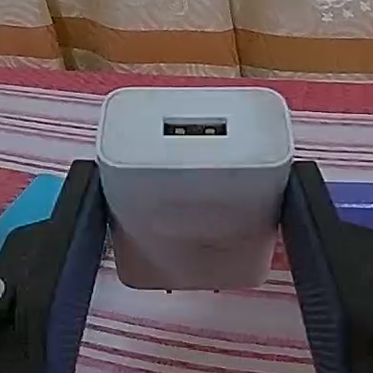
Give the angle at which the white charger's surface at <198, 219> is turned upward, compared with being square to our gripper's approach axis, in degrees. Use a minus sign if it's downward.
-10
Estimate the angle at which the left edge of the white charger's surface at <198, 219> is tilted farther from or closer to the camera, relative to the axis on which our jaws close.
0°
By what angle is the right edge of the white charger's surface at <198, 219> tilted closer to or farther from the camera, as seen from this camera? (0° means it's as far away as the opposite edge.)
1° farther
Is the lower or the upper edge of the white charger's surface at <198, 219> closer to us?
upper
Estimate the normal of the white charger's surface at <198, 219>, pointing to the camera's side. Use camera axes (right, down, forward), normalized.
[0.00, 0.65, -0.76]
